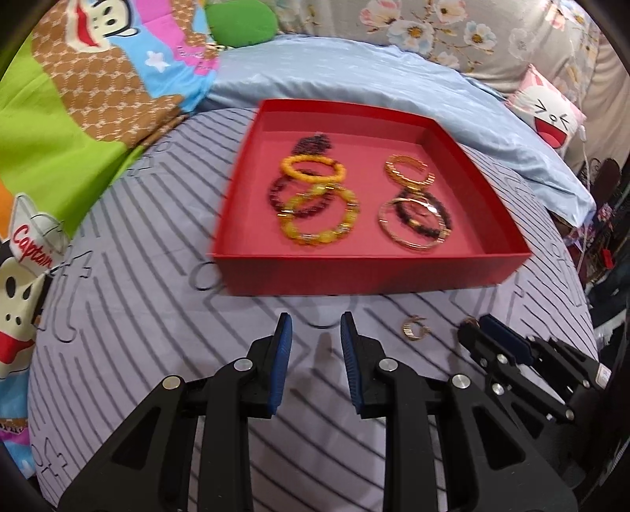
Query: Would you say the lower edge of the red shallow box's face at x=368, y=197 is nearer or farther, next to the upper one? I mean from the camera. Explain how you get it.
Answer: Normal (right, down, forward): (0.08, -0.56, -0.83)
Result: nearer
